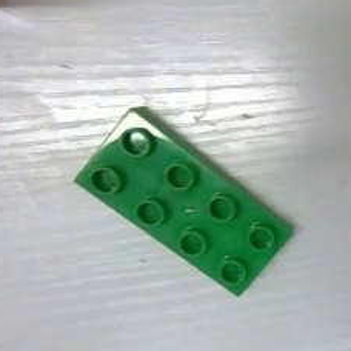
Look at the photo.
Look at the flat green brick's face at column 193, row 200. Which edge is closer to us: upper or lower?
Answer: Upper.
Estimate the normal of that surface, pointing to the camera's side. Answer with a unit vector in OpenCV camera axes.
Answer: [-0.18, 0.12, -0.98]
